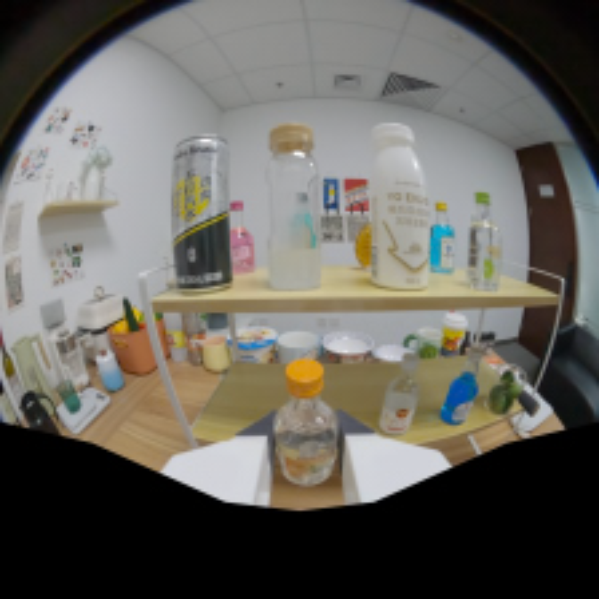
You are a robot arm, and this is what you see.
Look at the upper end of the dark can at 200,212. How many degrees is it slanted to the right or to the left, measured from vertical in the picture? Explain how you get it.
Ends: upper 199,136; lower 209,290
Result: 4° left

